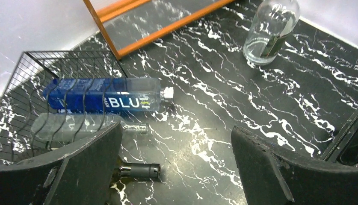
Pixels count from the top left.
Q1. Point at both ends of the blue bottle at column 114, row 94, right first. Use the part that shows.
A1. column 173, row 94 and column 43, row 95

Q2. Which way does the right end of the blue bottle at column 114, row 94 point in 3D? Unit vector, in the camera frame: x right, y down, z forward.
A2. [1.00, 0.00, -0.08]

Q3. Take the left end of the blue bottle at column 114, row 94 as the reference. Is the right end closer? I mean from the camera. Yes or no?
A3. Yes.

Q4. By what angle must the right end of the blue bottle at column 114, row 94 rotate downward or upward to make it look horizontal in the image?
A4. 0 degrees.

